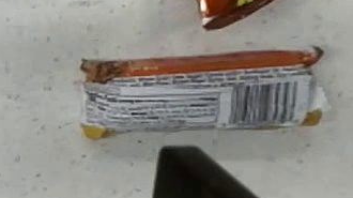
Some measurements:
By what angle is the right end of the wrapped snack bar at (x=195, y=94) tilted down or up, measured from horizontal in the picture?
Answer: Up by 3°
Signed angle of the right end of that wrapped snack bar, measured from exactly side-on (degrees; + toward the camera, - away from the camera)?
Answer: -21
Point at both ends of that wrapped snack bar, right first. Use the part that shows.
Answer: (x=325, y=87) and (x=80, y=100)
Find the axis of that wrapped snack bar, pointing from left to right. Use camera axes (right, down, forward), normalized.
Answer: [0.94, -0.05, 0.34]
